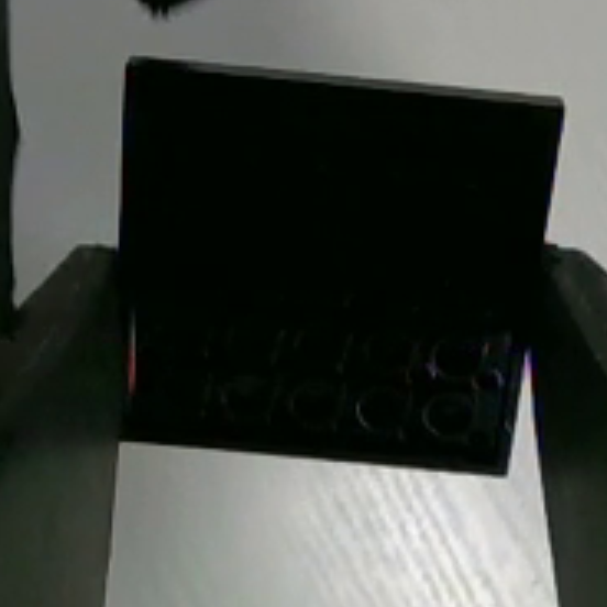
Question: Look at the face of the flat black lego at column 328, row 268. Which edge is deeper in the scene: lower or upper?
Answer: The lower edge

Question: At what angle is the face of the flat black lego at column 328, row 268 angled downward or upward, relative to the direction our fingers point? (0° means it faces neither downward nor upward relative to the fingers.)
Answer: 33° upward

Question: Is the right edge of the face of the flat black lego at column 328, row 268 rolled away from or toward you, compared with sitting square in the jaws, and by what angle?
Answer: 1° toward me

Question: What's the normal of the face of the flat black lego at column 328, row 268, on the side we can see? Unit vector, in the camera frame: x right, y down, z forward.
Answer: [-0.04, 0.43, -0.90]

